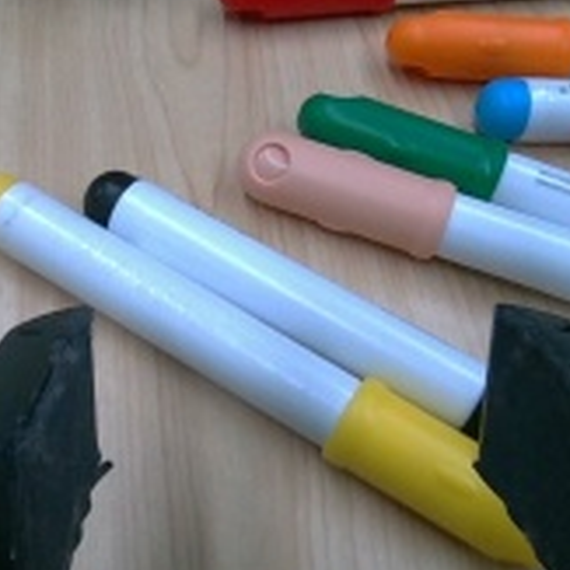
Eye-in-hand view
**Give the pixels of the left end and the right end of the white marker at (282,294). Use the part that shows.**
(88,188) and (483,403)

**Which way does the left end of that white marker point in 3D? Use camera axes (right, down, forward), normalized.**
[-0.87, -0.47, 0.16]

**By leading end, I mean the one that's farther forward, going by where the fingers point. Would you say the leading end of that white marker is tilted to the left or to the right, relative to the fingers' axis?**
To the left.

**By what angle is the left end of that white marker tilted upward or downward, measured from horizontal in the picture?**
29 degrees upward.

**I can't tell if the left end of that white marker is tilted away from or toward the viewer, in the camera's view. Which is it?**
Away from the viewer.

